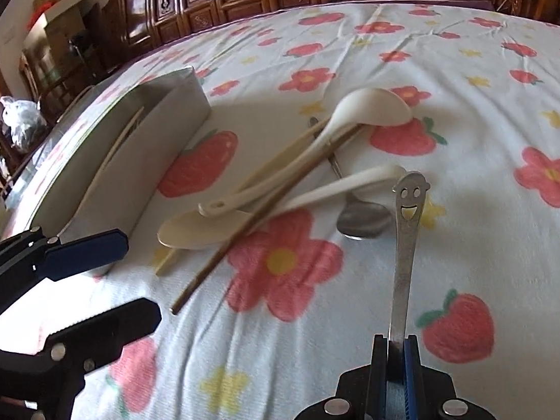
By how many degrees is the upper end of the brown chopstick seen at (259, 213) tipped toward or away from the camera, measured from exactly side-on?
away by 17 degrees
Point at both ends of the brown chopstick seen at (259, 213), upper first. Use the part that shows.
(360, 124) and (172, 313)
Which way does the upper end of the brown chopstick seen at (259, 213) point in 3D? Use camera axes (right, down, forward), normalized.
x=0.68, y=-0.67, z=0.29
